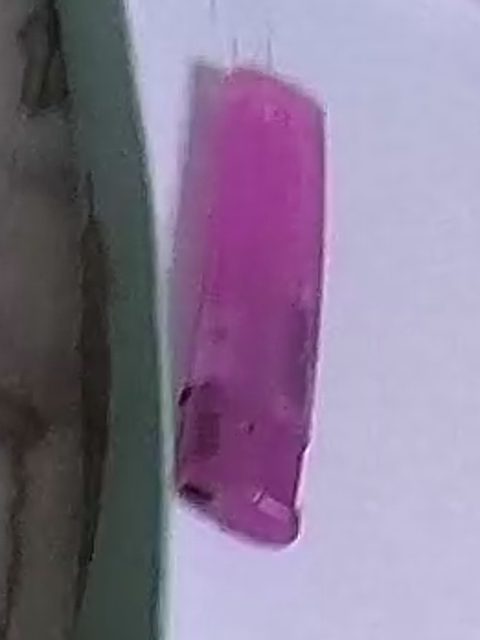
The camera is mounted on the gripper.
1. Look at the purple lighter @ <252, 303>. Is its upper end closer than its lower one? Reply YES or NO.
NO
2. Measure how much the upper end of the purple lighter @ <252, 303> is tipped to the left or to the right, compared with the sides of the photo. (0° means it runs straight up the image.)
4 degrees right
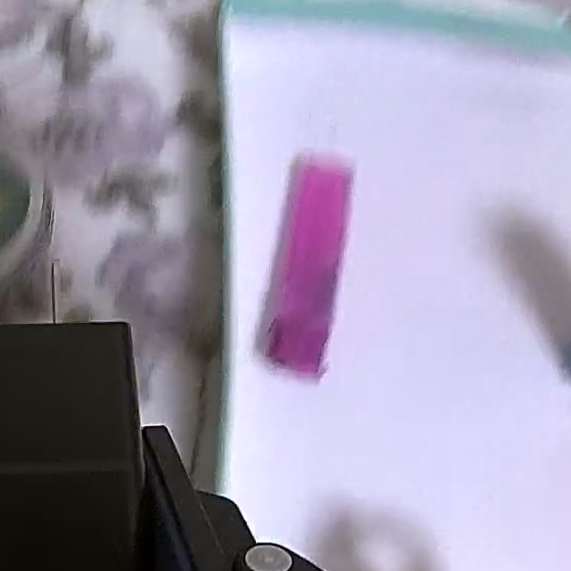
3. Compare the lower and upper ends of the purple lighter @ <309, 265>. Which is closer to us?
lower
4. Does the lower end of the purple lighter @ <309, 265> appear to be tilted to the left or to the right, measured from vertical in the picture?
left
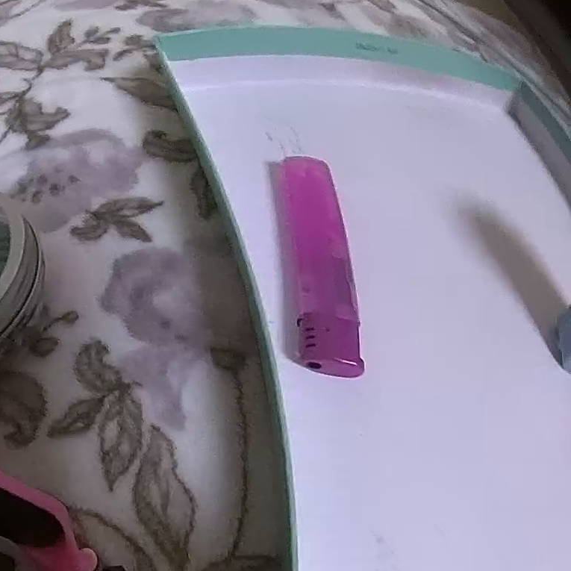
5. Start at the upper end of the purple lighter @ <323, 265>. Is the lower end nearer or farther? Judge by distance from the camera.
nearer
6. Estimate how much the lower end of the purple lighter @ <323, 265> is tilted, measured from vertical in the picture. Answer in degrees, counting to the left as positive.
-7
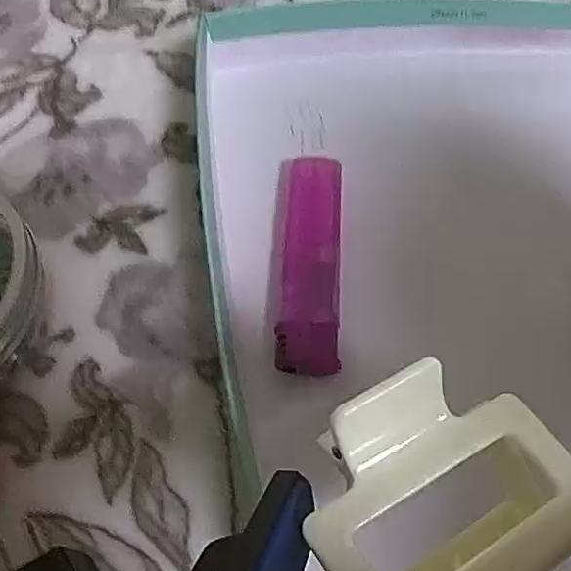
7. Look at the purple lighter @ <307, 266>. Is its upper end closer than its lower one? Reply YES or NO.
NO
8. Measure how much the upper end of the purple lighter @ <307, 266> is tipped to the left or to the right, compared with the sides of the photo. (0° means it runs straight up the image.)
3 degrees right
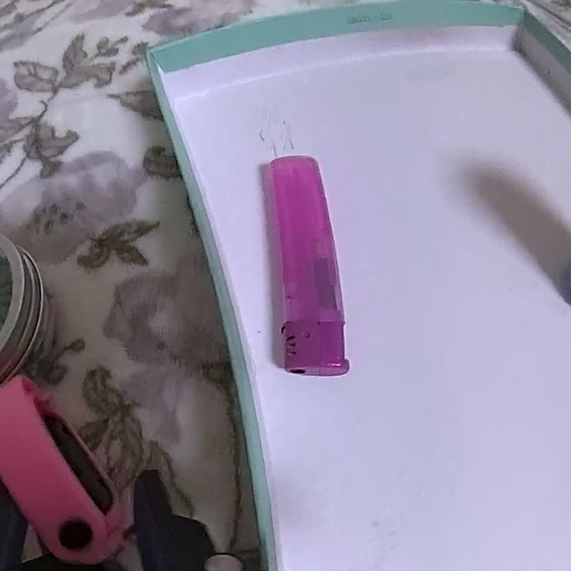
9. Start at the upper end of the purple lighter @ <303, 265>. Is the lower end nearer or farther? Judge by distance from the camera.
nearer
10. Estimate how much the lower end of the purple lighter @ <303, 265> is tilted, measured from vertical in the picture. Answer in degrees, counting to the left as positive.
-5
